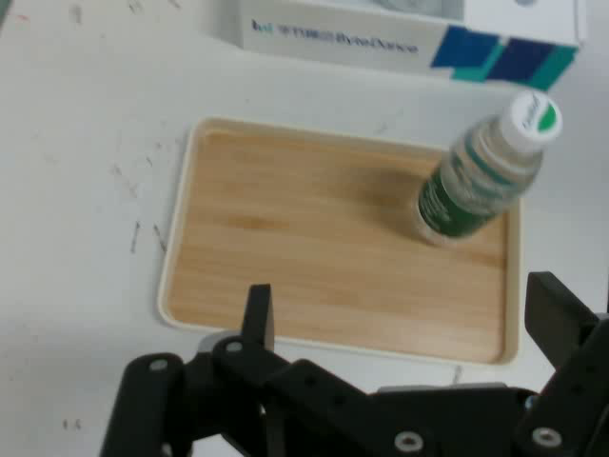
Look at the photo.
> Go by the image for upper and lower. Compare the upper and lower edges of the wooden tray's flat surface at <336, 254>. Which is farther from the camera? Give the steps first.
Normal (right, down, forward): (0.08, -0.27, -0.96)
Result: upper
